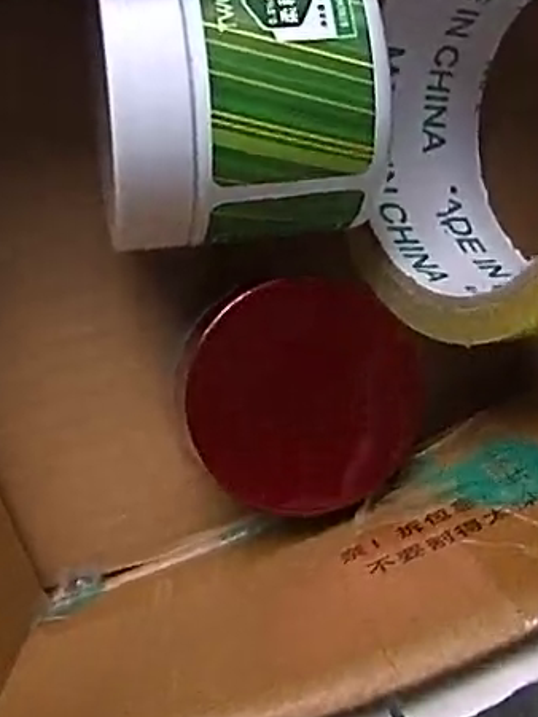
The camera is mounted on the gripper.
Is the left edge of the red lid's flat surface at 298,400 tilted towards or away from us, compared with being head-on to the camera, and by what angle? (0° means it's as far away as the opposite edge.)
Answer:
Towards by 11 degrees
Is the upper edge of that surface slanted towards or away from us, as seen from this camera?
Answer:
Towards
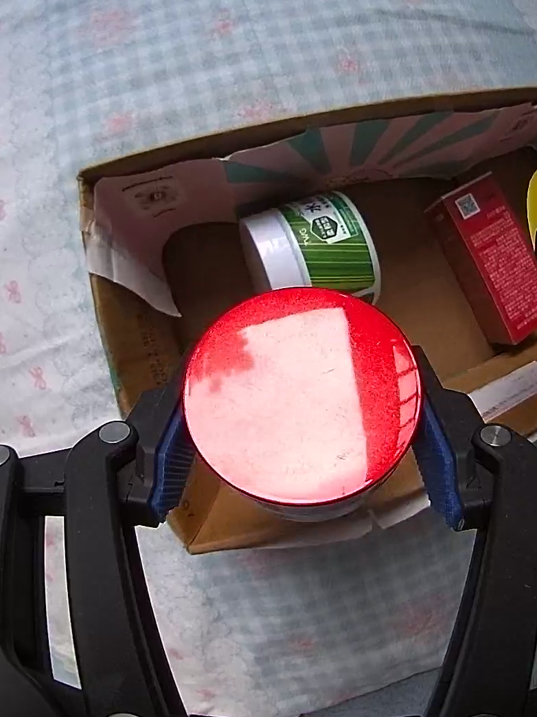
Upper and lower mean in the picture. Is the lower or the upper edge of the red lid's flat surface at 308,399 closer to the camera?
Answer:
Lower
